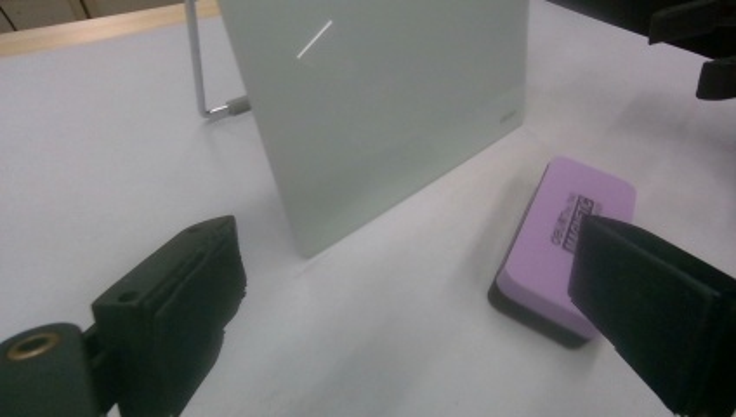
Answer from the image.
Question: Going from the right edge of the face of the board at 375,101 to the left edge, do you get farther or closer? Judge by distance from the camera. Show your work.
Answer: Normal (right, down, forward): [0.66, 0.31, -0.68]
Result: closer

